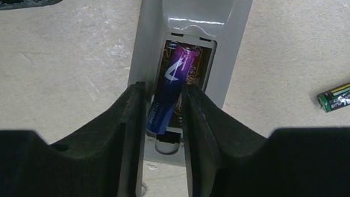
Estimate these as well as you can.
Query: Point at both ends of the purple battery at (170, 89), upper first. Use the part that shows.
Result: (186, 47) and (153, 132)
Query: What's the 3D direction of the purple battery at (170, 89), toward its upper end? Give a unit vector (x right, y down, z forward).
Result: x=0.36, y=-0.89, z=-0.28
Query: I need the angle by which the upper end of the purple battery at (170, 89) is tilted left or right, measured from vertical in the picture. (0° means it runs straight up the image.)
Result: Right by 21 degrees
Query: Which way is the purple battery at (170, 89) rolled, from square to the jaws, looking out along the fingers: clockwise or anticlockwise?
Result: Clockwise
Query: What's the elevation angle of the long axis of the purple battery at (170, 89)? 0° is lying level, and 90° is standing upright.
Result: 13 degrees
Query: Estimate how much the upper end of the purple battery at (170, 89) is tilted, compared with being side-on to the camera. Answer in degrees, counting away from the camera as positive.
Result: -15
